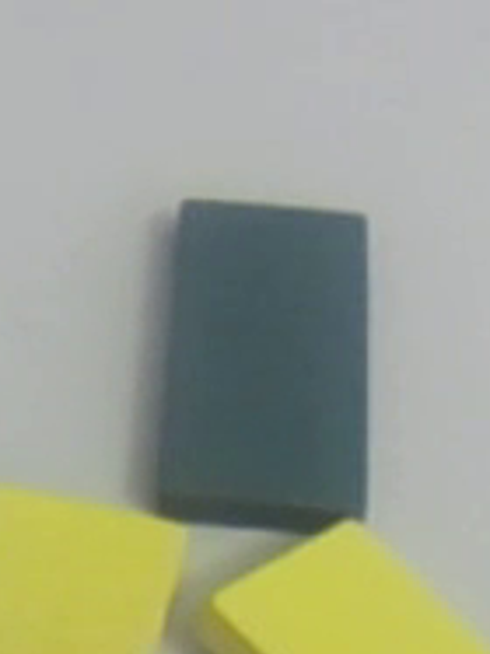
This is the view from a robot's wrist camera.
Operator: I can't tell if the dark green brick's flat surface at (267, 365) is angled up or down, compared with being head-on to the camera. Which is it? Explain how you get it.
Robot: Normal (right, down, forward): x=0.03, y=-0.61, z=-0.79
Result: Up
